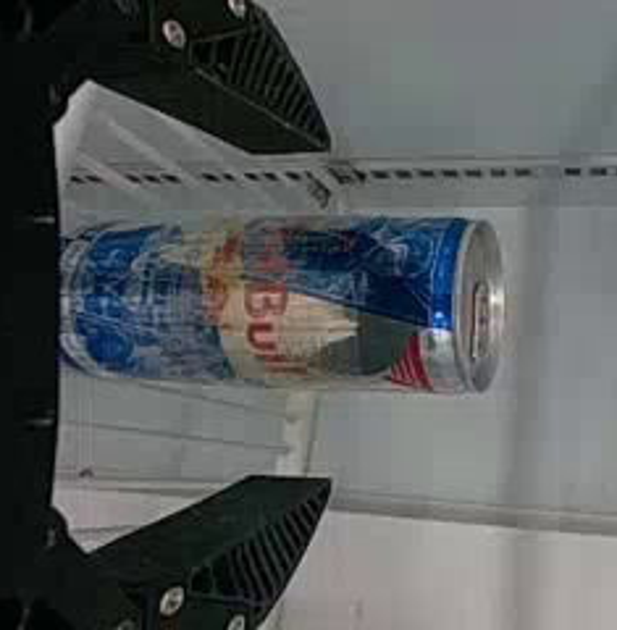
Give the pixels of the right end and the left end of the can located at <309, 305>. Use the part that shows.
<502, 306> and <61, 304>
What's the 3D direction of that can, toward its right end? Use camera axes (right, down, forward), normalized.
(0.87, 0.01, -0.49)
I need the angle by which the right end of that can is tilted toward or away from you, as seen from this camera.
33° toward
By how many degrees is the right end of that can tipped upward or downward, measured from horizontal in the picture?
0°
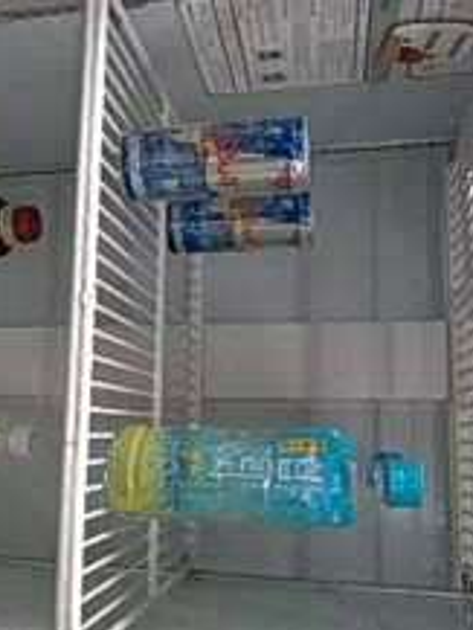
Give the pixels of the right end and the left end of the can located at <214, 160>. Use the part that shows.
<308, 152> and <122, 169>
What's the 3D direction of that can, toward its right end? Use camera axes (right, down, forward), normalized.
(0.98, -0.03, -0.17)
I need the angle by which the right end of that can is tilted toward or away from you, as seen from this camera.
11° toward
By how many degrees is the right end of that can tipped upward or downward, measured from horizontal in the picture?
5° up
